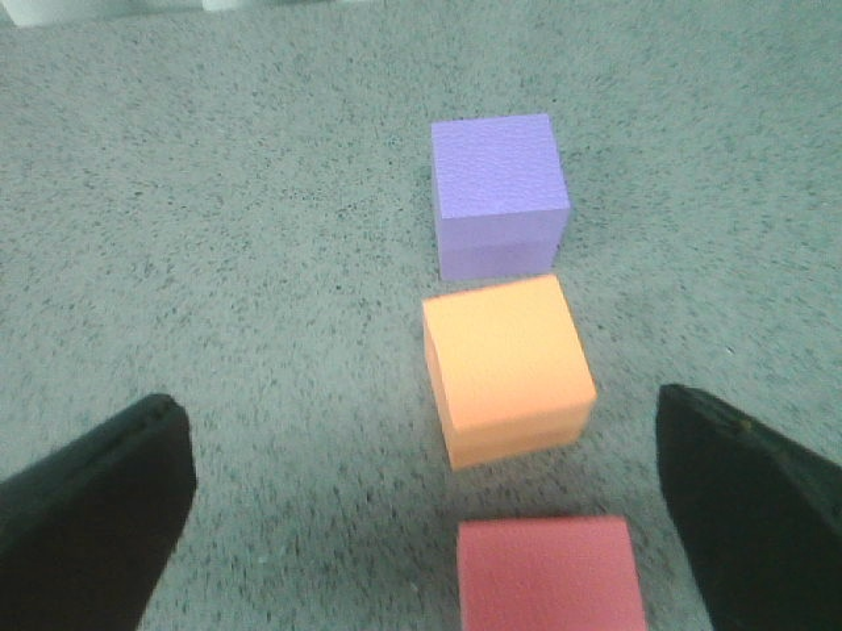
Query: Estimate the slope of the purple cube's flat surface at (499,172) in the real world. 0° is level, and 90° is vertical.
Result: 1°
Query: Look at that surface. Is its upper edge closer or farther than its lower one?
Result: Farther
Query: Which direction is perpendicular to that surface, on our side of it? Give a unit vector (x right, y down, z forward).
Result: x=-0.03, y=-0.43, z=-0.90
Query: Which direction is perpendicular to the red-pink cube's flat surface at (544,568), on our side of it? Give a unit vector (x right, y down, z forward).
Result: x=-0.05, y=-0.47, z=-0.88
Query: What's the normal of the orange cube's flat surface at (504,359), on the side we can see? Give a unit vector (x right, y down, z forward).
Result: x=-0.04, y=-0.45, z=-0.89
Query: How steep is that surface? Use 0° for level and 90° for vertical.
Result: 1°
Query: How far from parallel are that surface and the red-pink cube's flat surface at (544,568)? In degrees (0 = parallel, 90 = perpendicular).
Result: 1°
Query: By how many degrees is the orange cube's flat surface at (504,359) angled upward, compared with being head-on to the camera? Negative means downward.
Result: 23
